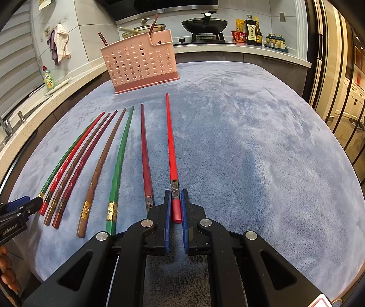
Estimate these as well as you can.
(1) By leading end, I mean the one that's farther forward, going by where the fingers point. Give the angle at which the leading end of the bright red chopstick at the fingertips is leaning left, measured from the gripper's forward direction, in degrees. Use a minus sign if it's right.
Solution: 6
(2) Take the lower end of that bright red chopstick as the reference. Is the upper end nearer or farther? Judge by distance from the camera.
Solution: farther
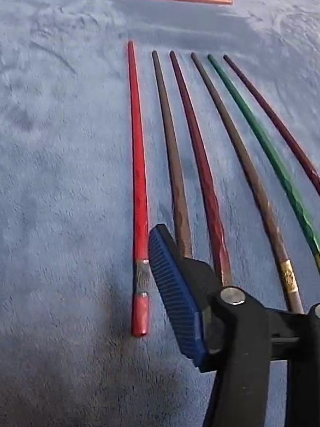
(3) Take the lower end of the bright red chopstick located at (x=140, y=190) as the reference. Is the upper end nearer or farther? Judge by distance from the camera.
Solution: farther
